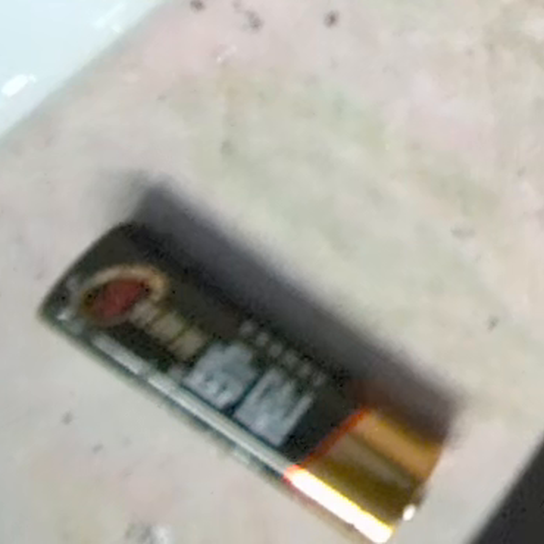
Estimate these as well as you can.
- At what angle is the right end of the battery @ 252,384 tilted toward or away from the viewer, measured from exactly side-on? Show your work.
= Ends: right 419,501; left 76,261
Axis, left to right (right, down, forward): x=0.78, y=0.61, z=-0.09
Result: 3° toward the viewer.
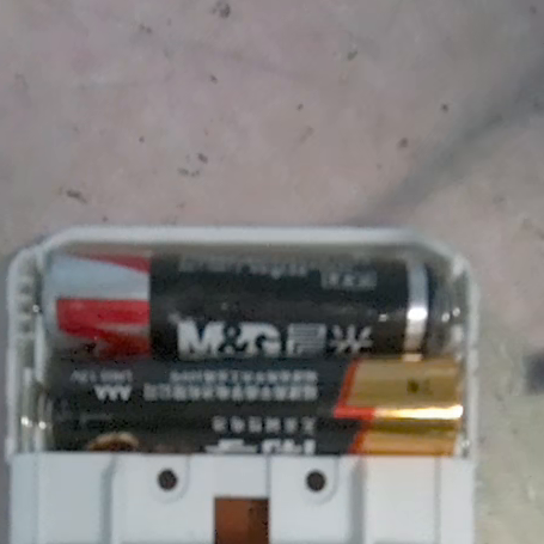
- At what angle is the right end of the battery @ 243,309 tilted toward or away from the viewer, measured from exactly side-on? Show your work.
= Ends: right 444,314; left 42,306
Axis, left to right (right, down, forward): x=1.00, y=0.02, z=0.05
Result: 1° away from the viewer.
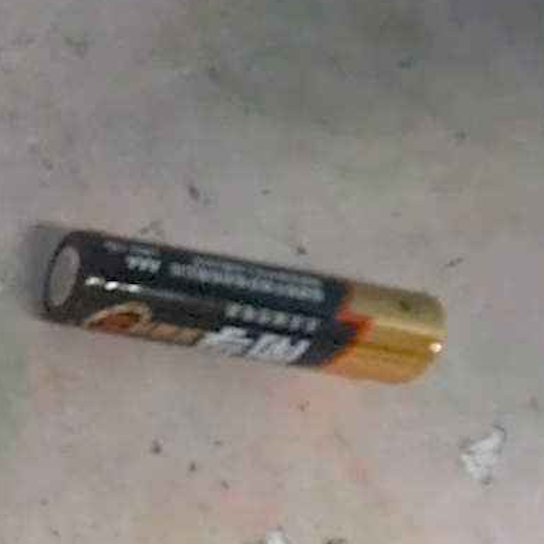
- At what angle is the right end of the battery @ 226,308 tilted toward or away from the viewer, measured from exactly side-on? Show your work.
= Ends: right 440,352; left 45,271
Axis, left to right (right, down, forward): x=0.84, y=0.23, z=0.49
Result: 29° away from the viewer.
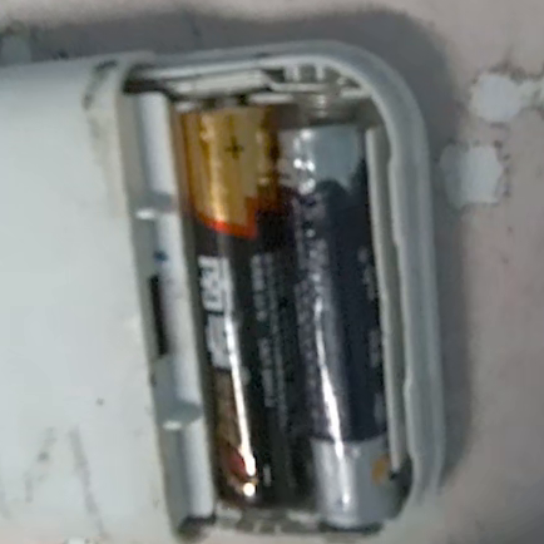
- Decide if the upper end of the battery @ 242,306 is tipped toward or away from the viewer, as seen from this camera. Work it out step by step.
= Ends: upper 223,106; lower 261,512
Axis, lower to upper (right, down, forward): x=-0.09, y=-0.98, z=-0.20
Result: Toward the viewer.
